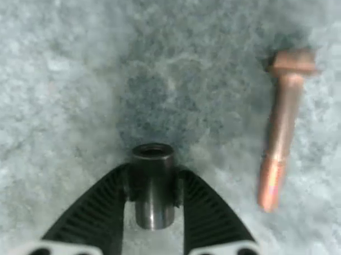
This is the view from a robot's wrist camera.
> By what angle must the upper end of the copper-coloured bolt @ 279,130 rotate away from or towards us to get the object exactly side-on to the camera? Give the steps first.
Ends: upper 296,48; lower 264,210
Axis, lower to upper (right, down, forward): [0.04, -0.93, -0.36]
Result: turn it 21 degrees away from us
